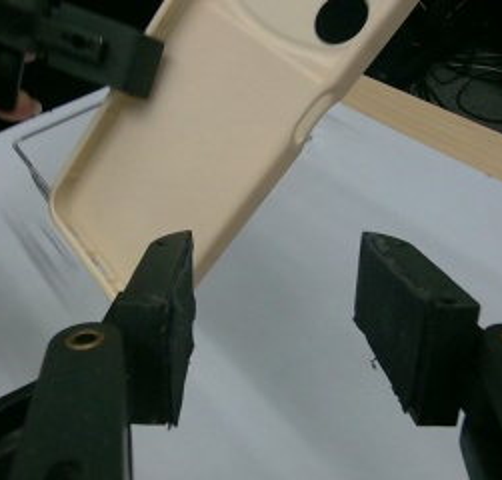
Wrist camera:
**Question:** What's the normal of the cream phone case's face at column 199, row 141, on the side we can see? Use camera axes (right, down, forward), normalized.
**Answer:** (-0.46, -0.09, -0.89)

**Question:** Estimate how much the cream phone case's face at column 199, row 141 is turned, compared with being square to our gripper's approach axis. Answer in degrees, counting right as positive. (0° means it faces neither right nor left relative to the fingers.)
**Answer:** -31

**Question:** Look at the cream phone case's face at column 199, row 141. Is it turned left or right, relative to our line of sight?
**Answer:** left

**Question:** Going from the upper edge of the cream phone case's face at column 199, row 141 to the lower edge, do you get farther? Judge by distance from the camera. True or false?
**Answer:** false

